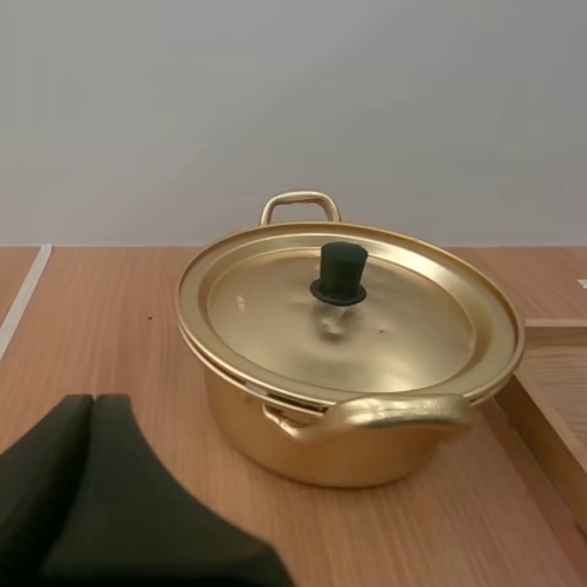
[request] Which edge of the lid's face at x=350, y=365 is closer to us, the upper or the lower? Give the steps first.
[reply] Normal (right, down, forward): (0.08, -0.86, -0.51)
Result: Lower
